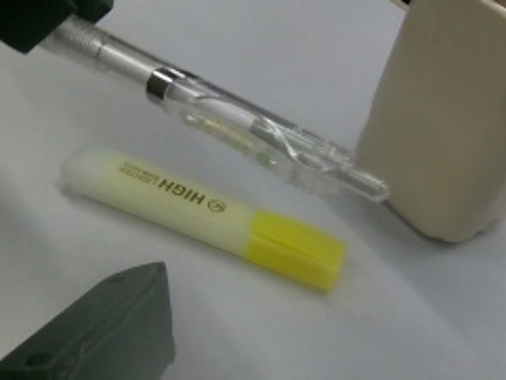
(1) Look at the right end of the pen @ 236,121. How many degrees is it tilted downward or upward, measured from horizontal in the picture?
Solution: 29° down
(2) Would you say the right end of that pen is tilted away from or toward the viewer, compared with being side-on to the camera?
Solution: Toward
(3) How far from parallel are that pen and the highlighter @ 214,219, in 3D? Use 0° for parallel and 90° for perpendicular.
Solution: 7°
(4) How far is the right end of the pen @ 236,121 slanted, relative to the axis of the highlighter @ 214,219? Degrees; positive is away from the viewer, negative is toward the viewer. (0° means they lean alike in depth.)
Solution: -2
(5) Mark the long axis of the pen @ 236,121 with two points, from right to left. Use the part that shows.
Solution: 383,203 and 53,20
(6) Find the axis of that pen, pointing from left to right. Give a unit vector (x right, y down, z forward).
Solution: x=0.86, y=0.47, z=-0.19
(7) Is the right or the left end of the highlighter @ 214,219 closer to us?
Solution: Right
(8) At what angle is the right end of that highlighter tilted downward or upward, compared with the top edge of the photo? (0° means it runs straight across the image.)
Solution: 22° down
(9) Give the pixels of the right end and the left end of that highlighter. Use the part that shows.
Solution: 341,270 and 68,159
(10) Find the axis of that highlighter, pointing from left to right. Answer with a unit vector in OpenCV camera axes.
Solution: x=0.91, y=0.37, z=-0.17
